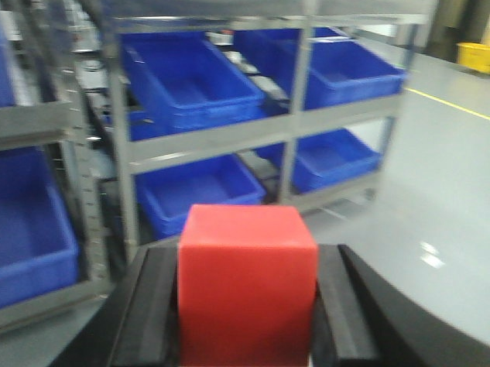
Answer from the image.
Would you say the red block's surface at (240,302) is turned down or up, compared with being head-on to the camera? Down
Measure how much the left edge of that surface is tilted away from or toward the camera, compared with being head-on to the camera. Toward by 6°
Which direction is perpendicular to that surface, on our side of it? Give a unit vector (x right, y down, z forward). [0.09, 0.36, -0.93]
